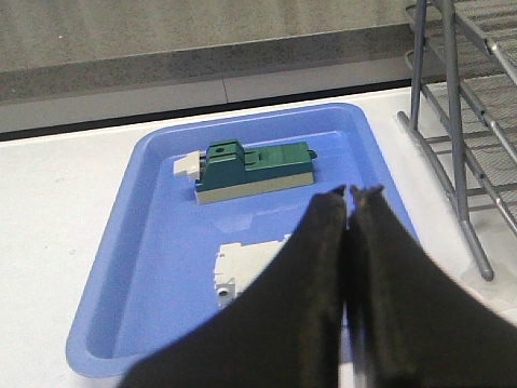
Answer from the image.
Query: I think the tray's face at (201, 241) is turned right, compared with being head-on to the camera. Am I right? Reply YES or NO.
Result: NO
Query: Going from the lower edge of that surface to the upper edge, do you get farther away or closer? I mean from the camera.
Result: farther away
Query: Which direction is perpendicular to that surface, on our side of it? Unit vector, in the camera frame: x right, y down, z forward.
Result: (-0.16, -0.80, -0.57)
